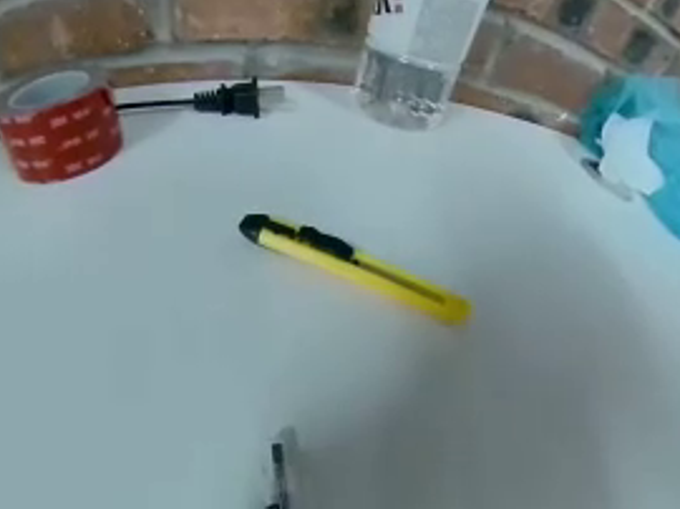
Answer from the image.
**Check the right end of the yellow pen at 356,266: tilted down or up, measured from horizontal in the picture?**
down

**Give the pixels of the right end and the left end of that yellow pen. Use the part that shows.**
467,318 and 241,221

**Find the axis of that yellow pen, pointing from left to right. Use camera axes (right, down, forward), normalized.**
(0.92, 0.39, -0.04)

